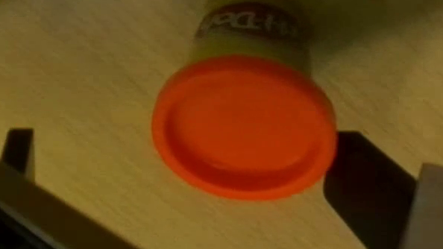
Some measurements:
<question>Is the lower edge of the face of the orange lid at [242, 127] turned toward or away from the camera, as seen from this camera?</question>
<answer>Away</answer>
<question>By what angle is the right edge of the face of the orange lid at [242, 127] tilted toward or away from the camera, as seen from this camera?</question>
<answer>5° toward</answer>
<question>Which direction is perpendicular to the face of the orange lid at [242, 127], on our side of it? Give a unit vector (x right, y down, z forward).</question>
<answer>[-0.09, 0.63, -0.77]</answer>
